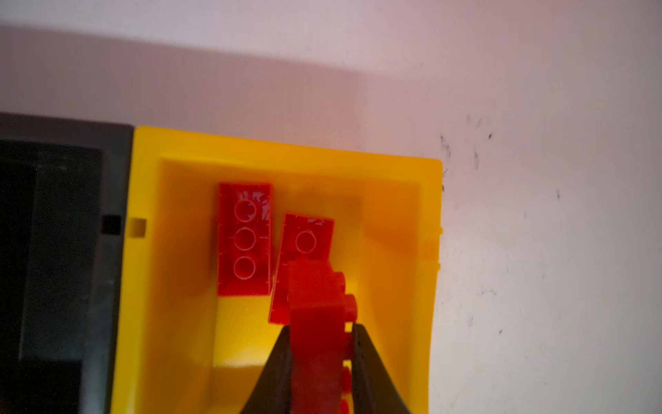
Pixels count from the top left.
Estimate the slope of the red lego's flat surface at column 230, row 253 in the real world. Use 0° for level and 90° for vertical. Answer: 2°
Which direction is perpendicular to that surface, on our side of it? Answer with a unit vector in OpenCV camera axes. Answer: [0.13, 0.03, -0.99]
